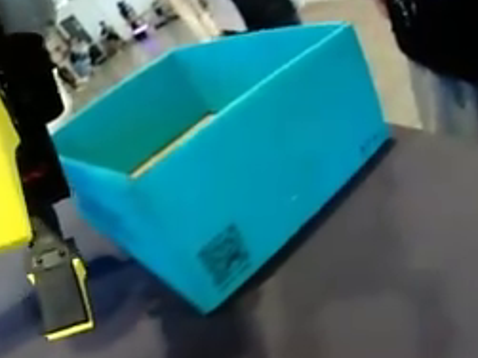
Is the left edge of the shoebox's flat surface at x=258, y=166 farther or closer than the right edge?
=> Closer
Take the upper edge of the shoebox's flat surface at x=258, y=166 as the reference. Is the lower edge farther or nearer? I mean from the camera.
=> Farther
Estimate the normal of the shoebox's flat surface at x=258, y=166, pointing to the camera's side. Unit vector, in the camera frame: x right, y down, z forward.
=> [0.63, 0.17, -0.76]
